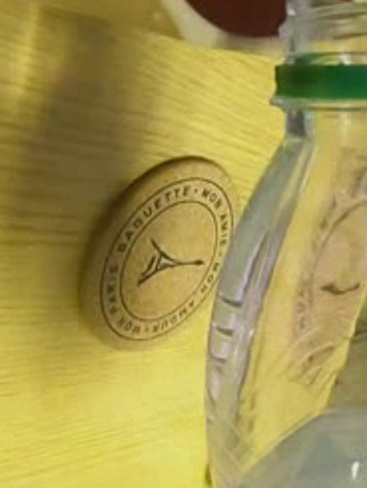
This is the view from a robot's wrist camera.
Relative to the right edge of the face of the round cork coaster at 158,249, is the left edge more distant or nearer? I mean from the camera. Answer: Nearer.
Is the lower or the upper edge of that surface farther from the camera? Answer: The lower edge.
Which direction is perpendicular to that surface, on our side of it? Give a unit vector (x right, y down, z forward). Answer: [0.71, 0.17, -0.68]
